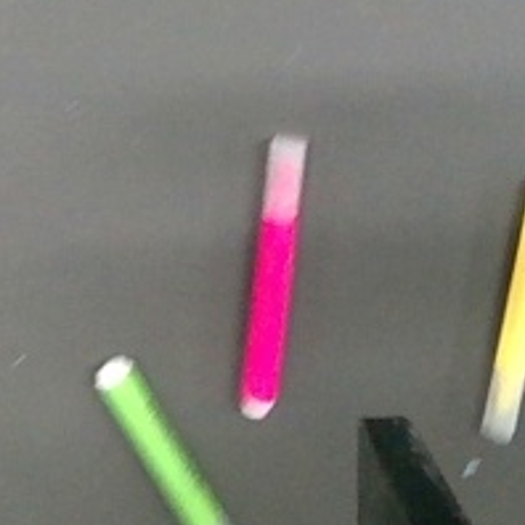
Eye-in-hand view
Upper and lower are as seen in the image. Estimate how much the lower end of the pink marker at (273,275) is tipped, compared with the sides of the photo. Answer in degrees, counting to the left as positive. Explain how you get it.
Ends: lower (254,418); upper (291,136)
Result: 7

